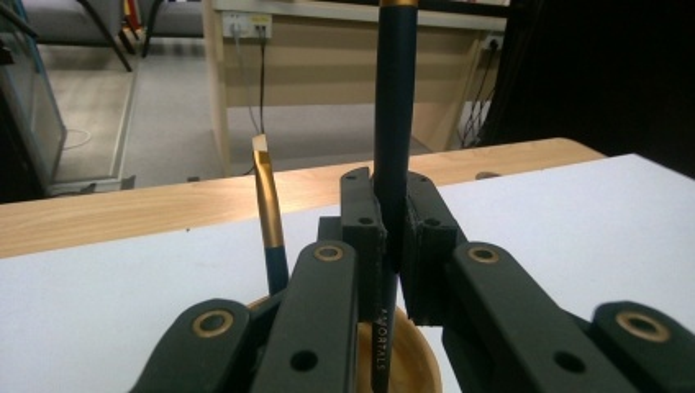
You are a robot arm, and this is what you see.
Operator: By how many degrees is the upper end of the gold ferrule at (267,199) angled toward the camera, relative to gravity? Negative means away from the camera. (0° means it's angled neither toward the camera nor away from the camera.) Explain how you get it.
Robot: Ends: upper (260,150); lower (274,246)
Axis, lower to upper (right, down, forward): [-0.16, -0.99, 0.04]
Up: [0.11, -0.84, -0.54]
Result: -38
